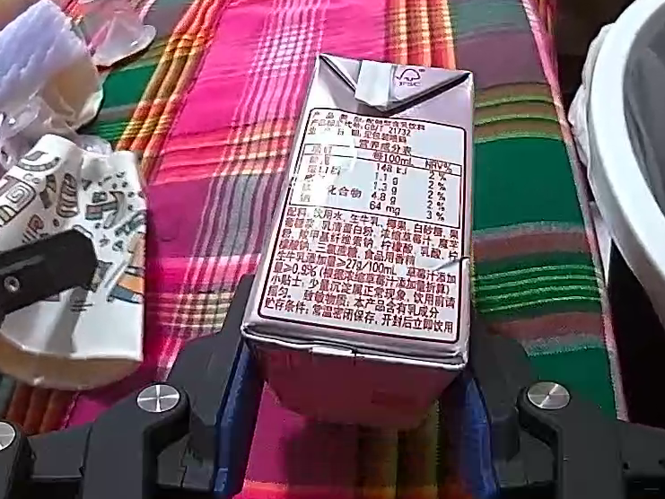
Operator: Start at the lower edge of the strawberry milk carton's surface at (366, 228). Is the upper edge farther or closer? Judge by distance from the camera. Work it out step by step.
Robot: Normal (right, down, forward): x=0.01, y=-0.42, z=-0.91
Result: Farther
